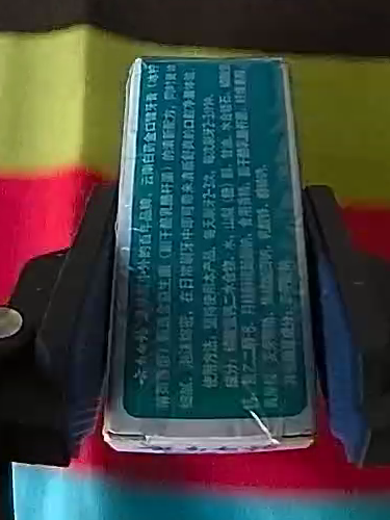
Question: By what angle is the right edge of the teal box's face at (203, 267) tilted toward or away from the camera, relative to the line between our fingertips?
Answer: 2° toward

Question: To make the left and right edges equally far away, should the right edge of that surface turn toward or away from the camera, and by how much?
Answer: turn it 2° away from the camera

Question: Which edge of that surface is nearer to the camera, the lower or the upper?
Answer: lower

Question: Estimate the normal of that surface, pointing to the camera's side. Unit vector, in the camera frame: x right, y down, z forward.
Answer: x=-0.05, y=-0.38, z=-0.92

